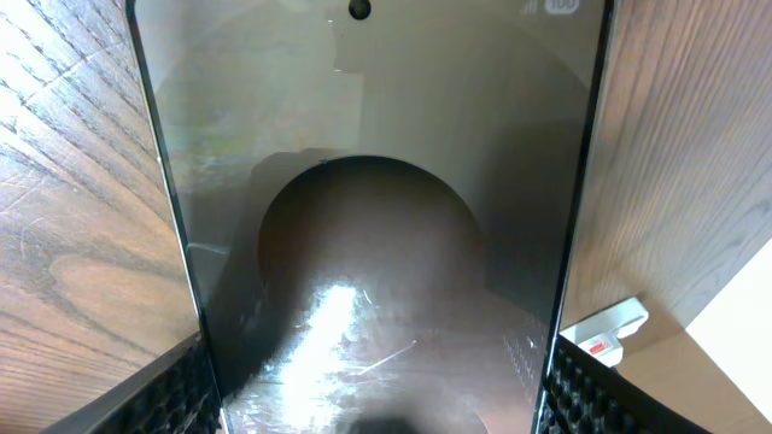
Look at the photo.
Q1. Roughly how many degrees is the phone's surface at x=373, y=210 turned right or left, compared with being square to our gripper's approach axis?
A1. 1 deg left

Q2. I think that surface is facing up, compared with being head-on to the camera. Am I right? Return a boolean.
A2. false

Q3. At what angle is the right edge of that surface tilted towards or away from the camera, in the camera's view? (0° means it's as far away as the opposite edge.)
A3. 4 deg towards

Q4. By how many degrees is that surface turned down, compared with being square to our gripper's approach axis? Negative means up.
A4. -6

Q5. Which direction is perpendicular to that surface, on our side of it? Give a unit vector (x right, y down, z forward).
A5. [-0.03, 0.34, -0.94]

